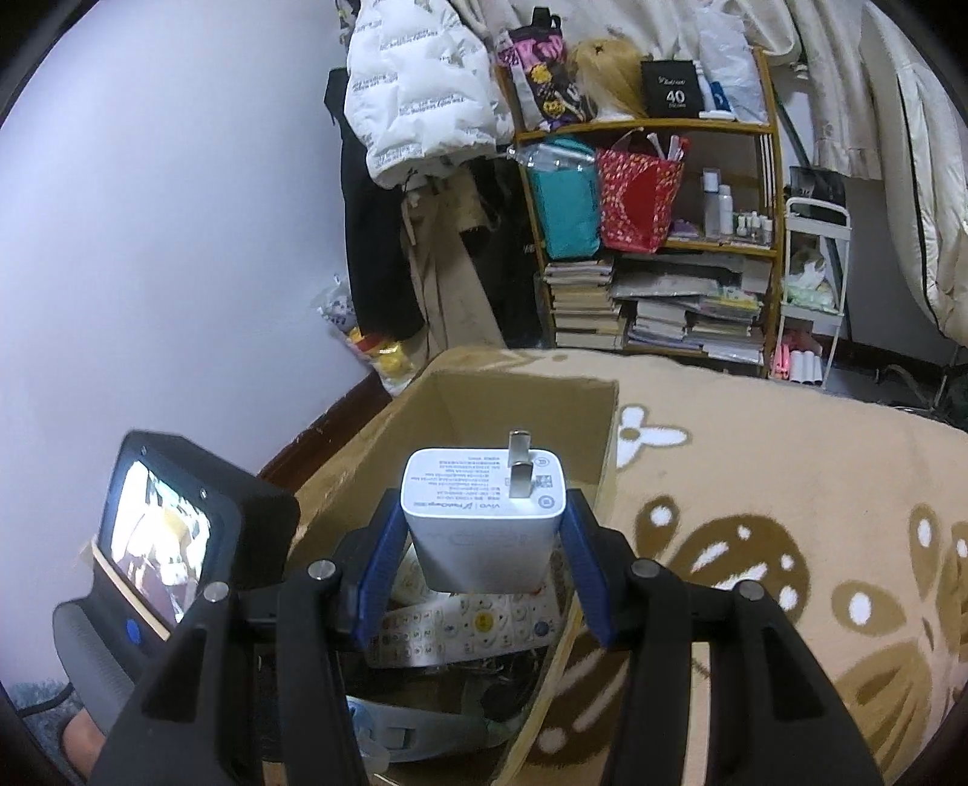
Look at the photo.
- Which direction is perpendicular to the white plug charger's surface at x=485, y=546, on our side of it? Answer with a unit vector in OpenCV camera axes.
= (-0.02, 0.56, -0.83)
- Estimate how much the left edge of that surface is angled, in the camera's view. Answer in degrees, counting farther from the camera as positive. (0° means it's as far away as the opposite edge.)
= 2
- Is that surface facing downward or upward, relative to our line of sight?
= Downward.
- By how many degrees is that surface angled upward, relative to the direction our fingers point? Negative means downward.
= -20
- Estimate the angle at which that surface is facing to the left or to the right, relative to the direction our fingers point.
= To the left by 1 deg.
